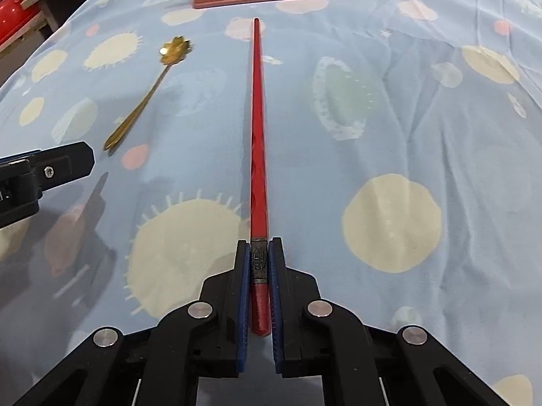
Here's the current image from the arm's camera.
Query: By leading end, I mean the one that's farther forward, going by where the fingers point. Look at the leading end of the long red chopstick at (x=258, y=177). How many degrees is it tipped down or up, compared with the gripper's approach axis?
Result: Up by 38 deg.
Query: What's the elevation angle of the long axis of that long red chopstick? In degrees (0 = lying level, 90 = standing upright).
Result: 3 deg.
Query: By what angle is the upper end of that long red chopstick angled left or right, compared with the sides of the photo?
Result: Left by 1 deg.
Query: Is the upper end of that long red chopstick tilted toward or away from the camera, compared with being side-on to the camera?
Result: Away.
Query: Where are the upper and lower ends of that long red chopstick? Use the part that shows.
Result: (x=256, y=18) and (x=260, y=335)
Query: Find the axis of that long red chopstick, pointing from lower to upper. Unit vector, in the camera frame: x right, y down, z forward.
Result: [-0.03, -0.85, 0.53]
